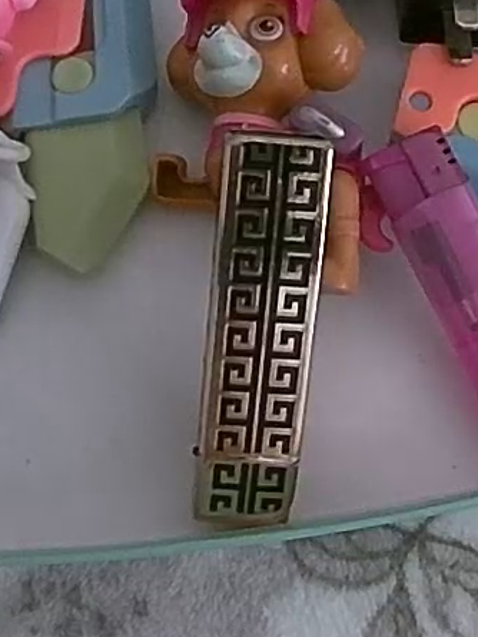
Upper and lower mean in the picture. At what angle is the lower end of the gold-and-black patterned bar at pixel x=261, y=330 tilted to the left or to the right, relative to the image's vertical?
7° left

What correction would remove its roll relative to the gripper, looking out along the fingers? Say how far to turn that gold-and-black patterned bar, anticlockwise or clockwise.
Turn it 7° anticlockwise

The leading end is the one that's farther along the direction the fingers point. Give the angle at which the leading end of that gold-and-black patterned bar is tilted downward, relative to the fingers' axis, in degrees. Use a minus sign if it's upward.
-73

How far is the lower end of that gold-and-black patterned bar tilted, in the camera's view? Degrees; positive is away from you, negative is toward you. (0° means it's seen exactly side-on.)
11

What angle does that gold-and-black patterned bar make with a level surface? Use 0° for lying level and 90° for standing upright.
24°

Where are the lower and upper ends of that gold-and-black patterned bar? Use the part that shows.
x=236, y=526 and x=284, y=133

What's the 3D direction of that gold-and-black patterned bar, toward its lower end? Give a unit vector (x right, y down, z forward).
[-0.11, 0.98, 0.17]

